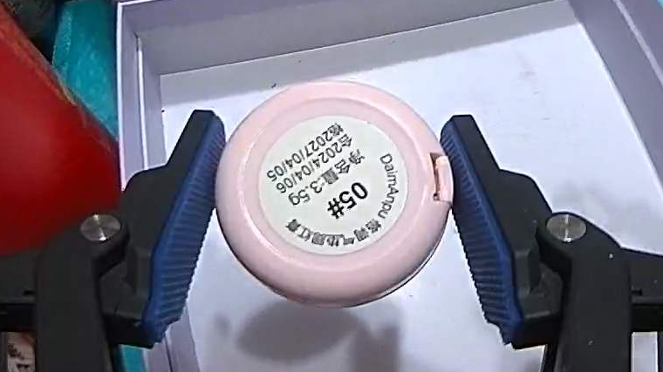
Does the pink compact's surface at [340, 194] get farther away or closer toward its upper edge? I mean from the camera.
Farther away
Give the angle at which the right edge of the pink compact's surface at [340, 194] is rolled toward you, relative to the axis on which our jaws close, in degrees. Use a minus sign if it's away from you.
2
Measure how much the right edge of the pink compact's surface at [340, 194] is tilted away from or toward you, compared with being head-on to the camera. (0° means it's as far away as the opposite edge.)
0°
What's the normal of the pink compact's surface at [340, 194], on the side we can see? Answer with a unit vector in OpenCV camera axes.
(-0.02, -0.28, -0.96)
